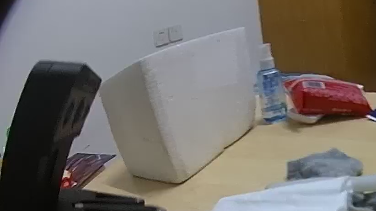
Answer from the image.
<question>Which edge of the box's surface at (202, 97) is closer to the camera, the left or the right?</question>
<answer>The left edge.</answer>
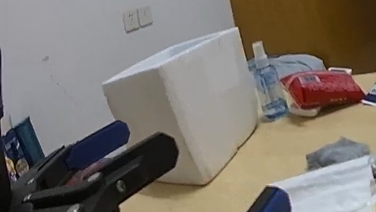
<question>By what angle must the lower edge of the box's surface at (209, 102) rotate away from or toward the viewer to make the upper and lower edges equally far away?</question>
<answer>Turn it 7° away from the viewer.</answer>
